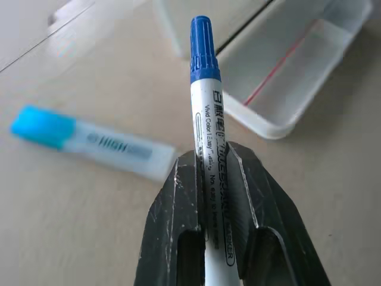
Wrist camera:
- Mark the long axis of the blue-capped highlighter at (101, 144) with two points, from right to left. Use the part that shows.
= (172, 167) and (15, 116)
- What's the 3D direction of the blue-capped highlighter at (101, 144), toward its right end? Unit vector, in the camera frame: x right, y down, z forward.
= [0.95, 0.30, -0.01]
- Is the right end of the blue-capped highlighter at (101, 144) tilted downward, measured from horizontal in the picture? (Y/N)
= Y
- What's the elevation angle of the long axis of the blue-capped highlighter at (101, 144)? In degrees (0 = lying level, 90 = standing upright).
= 1 deg
